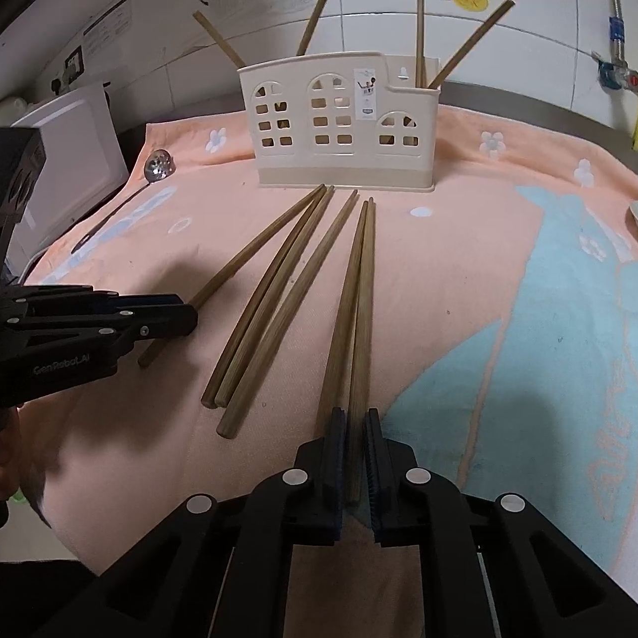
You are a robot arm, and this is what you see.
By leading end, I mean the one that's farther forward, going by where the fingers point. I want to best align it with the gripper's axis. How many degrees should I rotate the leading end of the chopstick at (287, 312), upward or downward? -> Turn it down by 36 deg.
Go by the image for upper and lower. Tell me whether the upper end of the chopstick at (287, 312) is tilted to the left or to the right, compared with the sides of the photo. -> Right.
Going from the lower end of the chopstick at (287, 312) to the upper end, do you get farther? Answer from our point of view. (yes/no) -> Yes.
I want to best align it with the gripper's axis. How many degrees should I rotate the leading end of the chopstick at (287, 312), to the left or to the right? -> Turn it left by 18 deg.
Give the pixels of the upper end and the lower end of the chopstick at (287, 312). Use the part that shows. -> (358, 191) and (224, 437)
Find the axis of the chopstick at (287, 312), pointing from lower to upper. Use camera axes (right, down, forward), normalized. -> (0.32, -0.71, 0.63)
